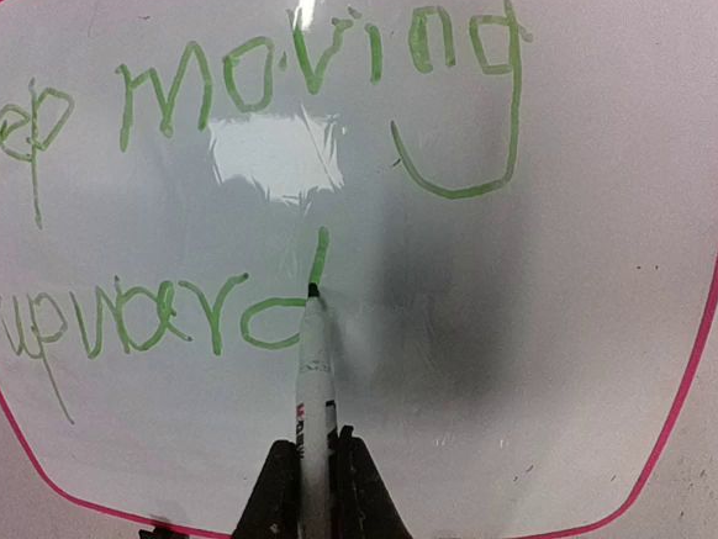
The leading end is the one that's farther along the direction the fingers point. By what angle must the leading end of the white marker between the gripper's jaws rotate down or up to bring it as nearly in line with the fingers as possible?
turn it 2 deg down
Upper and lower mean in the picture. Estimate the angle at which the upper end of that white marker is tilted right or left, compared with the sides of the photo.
1 deg left
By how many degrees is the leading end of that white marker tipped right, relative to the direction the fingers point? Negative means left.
0
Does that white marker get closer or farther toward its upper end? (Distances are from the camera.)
farther
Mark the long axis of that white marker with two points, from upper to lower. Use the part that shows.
(315,284) and (317,538)
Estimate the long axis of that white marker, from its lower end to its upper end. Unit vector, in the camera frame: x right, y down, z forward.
[-0.09, -0.53, 0.85]
